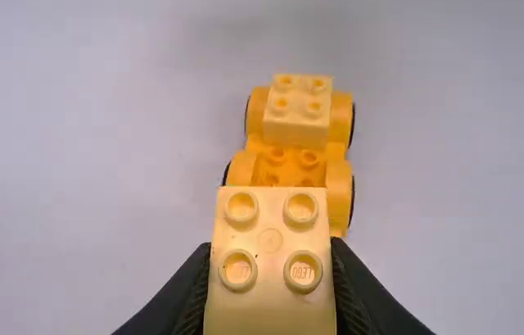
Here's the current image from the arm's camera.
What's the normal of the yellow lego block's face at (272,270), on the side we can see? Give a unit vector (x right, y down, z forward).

[-0.04, -0.42, -0.91]

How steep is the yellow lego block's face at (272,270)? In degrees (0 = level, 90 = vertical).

9 degrees.

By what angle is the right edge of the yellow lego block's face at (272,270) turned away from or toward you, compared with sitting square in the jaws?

1 degree toward.

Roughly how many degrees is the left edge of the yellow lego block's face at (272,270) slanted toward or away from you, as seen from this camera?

1 degree away.

